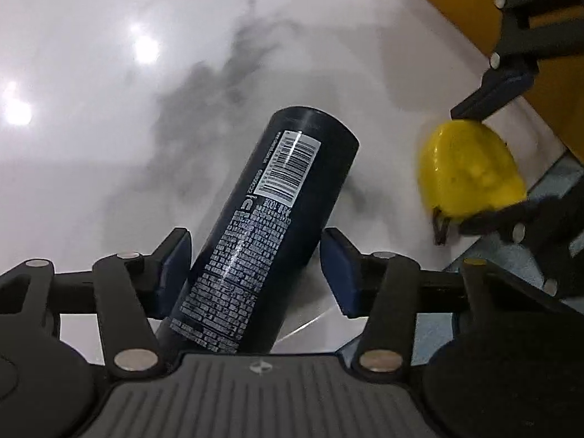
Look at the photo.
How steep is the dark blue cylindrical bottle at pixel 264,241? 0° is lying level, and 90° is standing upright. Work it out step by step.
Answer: Ends: lower 204,370; upper 320,110
Axis, upper to lower (right, down, forward): [-0.38, 0.90, -0.22]
Up: [0.14, -0.27, -0.95]
Result: 5°
